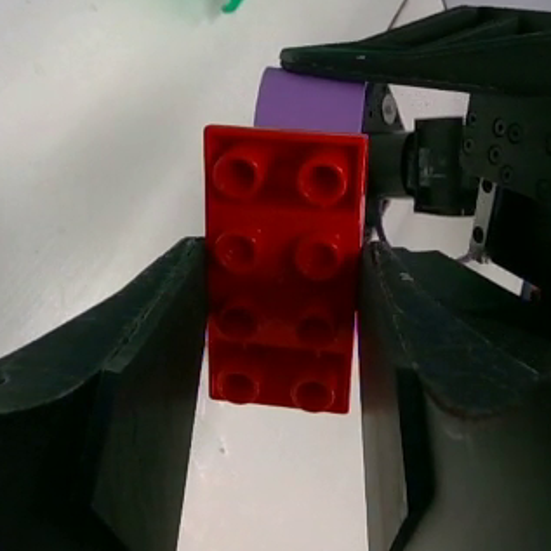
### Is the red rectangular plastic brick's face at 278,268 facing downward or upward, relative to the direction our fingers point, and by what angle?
38 degrees up

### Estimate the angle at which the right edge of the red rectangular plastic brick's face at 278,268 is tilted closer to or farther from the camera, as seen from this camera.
8 degrees closer

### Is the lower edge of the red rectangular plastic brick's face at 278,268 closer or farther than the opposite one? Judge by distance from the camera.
Farther

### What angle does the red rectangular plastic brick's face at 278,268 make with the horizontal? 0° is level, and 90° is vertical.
63 degrees

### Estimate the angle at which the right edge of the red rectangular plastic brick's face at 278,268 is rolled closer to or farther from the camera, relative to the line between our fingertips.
5 degrees closer

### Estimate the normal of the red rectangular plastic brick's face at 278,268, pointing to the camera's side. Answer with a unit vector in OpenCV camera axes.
x=-0.13, y=0.35, z=-0.93

